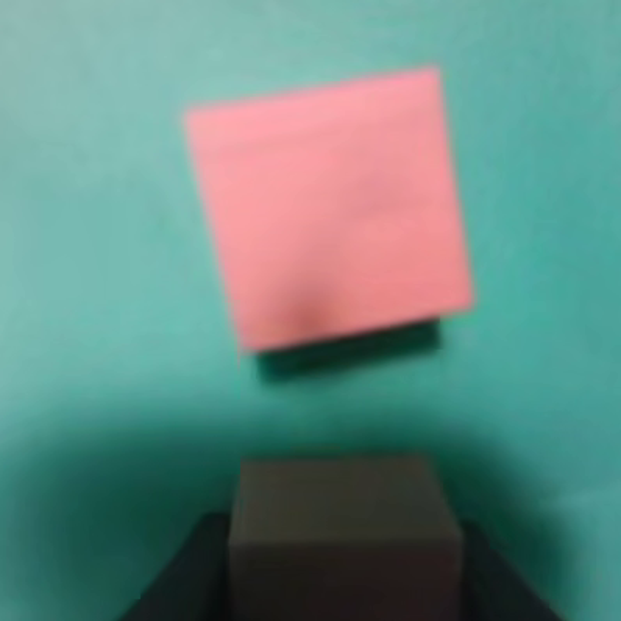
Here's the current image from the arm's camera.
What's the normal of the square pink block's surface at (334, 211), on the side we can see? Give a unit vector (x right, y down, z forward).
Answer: [0.08, 0.18, -0.98]
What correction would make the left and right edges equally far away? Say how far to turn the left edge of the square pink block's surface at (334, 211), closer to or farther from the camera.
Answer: Turn it farther from the camera by 7 degrees.
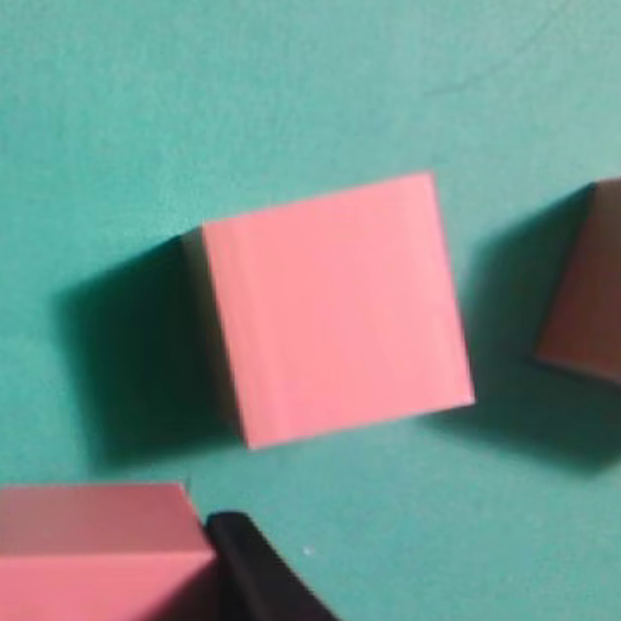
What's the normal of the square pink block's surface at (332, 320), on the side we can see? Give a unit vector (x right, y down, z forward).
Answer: [0.22, 0.08, -0.97]
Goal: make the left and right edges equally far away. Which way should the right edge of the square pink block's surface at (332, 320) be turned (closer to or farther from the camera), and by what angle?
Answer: Turn it closer to the camera by 14 degrees.
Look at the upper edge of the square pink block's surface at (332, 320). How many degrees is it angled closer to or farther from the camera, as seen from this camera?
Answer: Closer by 5 degrees.
